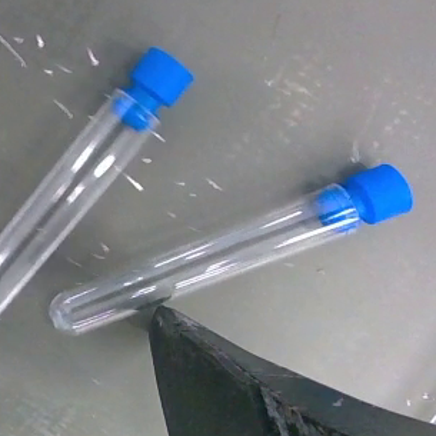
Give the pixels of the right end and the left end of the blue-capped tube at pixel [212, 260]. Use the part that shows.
[409, 187] and [51, 319]

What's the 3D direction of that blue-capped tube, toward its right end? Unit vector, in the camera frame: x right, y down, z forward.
(0.91, -0.36, 0.18)

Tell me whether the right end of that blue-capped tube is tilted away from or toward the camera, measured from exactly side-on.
away

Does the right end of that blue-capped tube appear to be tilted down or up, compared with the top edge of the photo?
up

